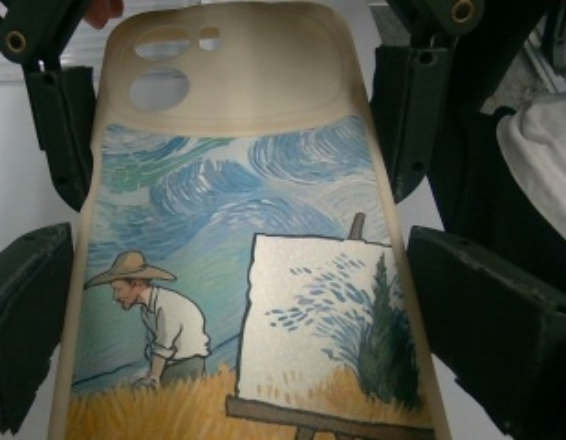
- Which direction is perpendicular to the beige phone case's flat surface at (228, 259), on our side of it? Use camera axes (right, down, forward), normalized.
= x=0.17, y=-0.47, z=-0.86
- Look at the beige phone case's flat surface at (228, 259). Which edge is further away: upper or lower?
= upper
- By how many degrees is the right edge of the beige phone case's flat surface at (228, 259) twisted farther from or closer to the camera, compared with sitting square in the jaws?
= 0 deg
